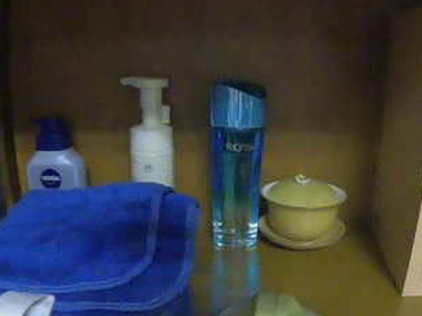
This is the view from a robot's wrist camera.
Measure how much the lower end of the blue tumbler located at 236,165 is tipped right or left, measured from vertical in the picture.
left by 2°
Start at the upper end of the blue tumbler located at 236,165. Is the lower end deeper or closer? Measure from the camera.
deeper
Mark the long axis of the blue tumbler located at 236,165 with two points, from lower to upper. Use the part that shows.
234,248 and 240,83
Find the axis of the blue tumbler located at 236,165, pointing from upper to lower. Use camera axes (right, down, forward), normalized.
(-0.01, 0.96, 0.28)
